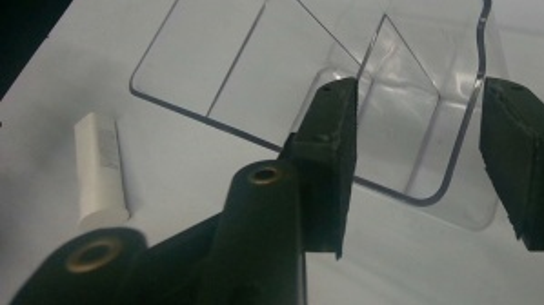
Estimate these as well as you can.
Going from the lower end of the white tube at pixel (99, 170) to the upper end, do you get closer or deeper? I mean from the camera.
deeper
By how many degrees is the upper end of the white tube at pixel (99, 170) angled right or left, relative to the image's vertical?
left by 6 degrees
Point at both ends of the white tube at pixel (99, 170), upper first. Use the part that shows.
(93, 113) and (105, 227)
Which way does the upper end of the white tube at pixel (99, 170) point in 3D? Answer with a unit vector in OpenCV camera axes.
x=-0.35, y=-0.72, z=0.61
